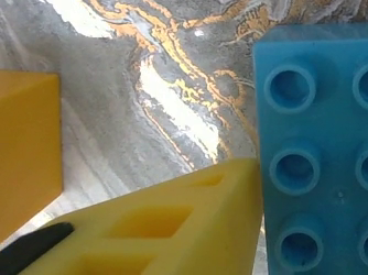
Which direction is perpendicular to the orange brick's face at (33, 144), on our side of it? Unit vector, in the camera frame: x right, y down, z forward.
(0.91, 0.13, -0.40)
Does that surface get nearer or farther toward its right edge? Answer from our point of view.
Farther.
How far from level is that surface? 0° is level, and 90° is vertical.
87°.
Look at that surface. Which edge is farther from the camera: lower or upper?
The lower edge.
